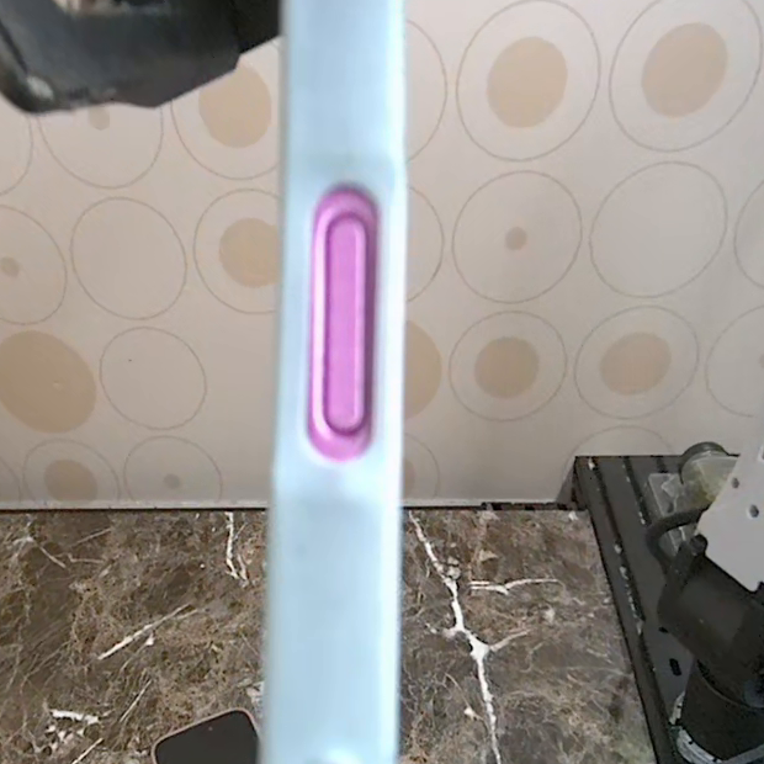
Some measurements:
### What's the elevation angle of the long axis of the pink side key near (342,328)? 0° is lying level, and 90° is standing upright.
47 degrees

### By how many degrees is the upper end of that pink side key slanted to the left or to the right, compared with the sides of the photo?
To the right by 2 degrees

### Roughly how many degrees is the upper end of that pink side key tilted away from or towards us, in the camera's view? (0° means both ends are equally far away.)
Away from us by 18 degrees

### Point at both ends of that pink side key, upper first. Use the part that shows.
(346,185) and (339,462)

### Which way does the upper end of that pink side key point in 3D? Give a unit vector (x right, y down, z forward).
x=0.02, y=-0.97, z=0.24

